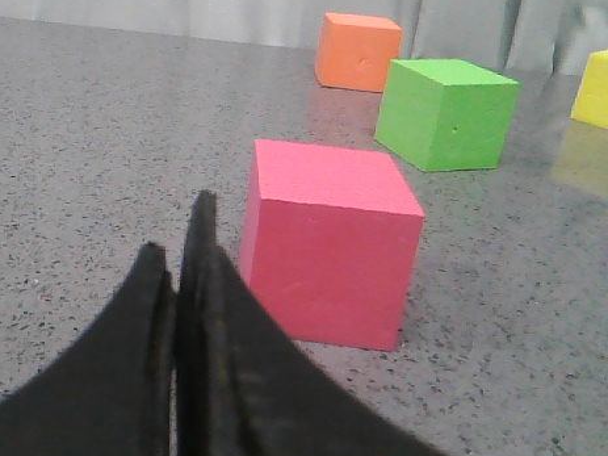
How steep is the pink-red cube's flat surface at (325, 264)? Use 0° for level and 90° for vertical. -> 89°
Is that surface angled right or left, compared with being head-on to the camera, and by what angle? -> 6° right
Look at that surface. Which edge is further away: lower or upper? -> lower
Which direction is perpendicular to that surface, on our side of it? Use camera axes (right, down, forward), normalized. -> x=0.06, y=0.47, z=-0.88
